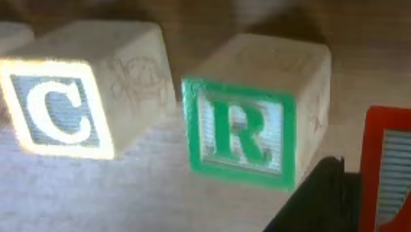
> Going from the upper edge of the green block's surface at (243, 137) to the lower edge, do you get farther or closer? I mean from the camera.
Farther
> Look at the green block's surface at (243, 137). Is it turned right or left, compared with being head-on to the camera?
Left
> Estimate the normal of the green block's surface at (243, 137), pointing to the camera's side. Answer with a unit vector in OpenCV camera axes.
[-0.44, 0.47, -0.77]
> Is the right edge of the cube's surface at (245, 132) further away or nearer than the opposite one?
Nearer
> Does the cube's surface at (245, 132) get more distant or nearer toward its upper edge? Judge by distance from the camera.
Nearer
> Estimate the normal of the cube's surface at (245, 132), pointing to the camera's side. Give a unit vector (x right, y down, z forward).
[-0.43, 0.47, -0.77]
